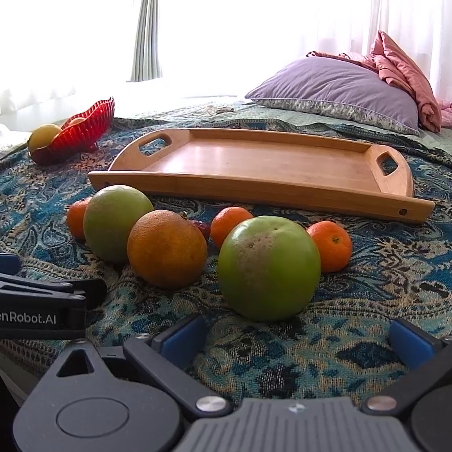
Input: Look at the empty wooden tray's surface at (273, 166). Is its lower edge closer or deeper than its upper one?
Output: closer
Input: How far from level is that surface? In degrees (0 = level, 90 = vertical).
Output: 0 degrees
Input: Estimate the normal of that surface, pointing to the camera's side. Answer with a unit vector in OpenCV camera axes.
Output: (-0.04, -0.88, -0.48)
